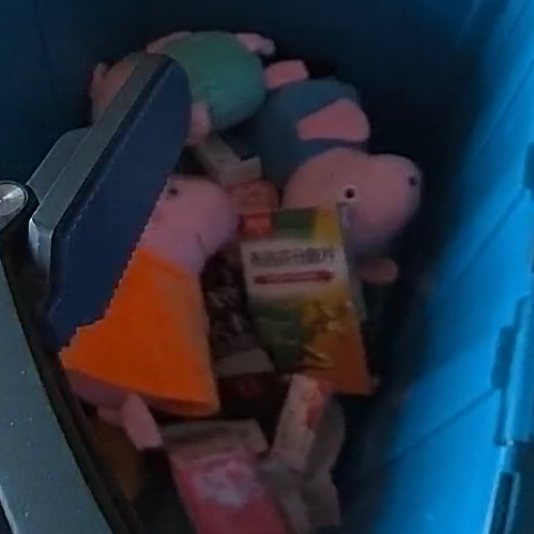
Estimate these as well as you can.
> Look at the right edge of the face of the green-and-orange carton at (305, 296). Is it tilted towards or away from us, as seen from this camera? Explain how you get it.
Normal (right, down, forward): x=-0.47, y=0.14, z=-0.87
Result: Towards us
